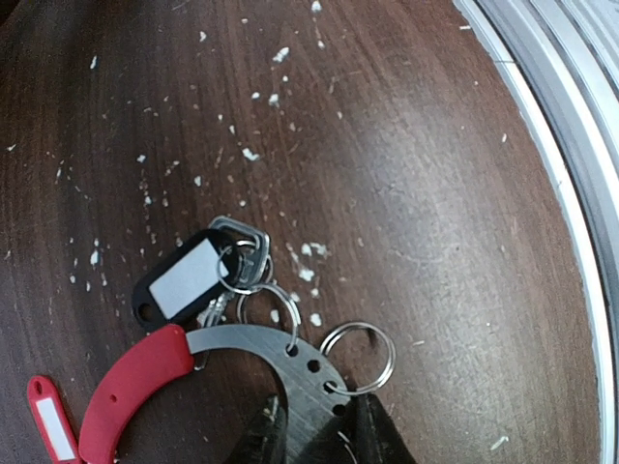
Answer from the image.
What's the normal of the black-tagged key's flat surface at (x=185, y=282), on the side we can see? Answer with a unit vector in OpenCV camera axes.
[-0.08, -0.17, -0.98]
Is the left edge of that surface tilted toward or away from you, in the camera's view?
Away from me
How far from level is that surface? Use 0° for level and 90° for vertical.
1 degree
